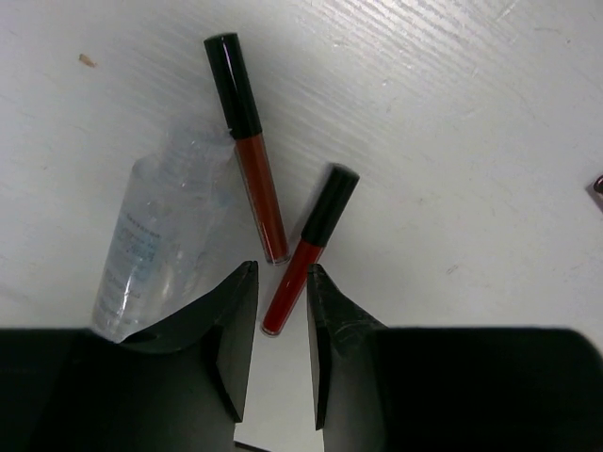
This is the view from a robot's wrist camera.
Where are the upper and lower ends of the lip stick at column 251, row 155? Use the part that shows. column 220, row 34 and column 279, row 263
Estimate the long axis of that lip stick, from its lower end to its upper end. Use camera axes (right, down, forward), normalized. [-0.18, -0.85, -0.50]
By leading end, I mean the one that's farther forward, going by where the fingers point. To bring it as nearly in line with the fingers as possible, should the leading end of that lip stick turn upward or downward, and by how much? turn it down by 71°
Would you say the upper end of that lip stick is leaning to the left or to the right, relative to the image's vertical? left
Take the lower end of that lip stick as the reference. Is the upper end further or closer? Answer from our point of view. closer
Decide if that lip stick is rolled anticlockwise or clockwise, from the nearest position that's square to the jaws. anticlockwise
